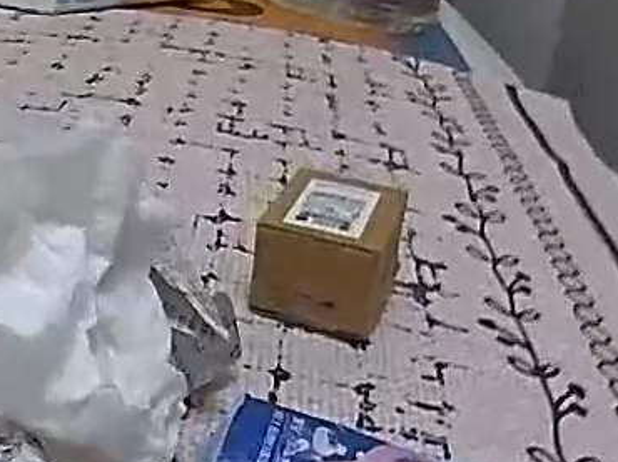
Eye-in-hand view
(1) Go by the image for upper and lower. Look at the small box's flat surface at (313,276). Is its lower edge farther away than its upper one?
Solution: Yes.
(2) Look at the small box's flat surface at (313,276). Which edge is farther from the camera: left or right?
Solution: Left.
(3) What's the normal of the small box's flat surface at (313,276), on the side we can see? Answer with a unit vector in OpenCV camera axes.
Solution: [-0.21, 0.35, -0.91]
